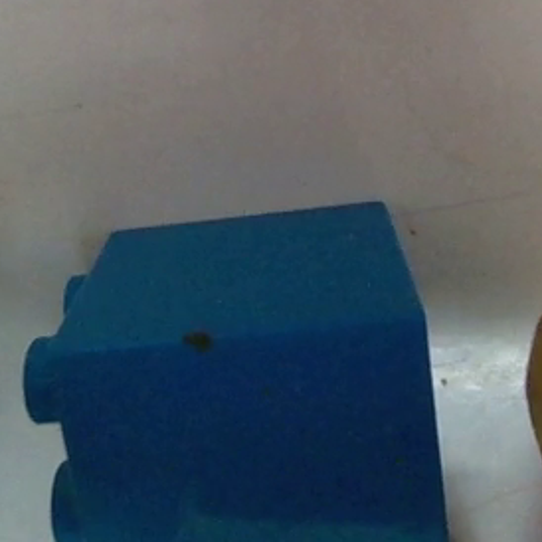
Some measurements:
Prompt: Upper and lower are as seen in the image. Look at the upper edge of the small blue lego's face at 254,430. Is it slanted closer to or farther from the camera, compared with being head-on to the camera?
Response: closer

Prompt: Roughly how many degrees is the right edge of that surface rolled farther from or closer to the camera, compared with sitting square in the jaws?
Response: 2° closer

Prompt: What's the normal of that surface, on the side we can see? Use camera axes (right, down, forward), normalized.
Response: x=-0.01, y=0.43, z=-0.90

